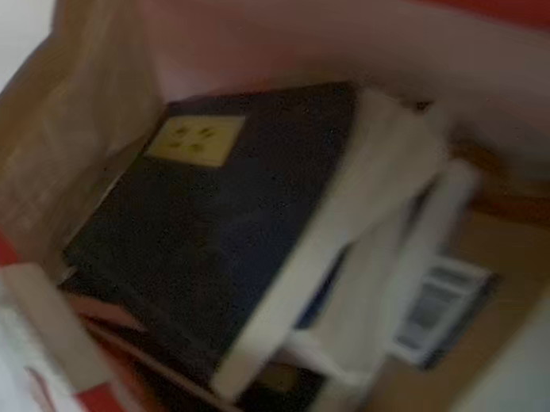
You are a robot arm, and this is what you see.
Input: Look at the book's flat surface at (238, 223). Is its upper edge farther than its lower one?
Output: Yep
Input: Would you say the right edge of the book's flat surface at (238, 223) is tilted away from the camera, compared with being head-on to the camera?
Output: Nope
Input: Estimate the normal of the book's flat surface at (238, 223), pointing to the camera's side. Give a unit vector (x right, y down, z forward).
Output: x=-0.49, y=-0.51, z=-0.70
